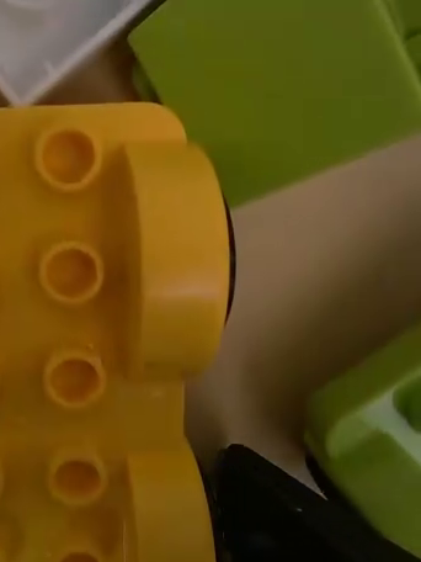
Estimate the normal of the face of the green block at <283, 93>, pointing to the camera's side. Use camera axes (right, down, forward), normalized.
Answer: x=-0.37, y=0.45, z=-0.81
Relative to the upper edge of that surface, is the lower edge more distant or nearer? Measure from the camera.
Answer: More distant.
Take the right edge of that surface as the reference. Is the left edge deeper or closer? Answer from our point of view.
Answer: Deeper.
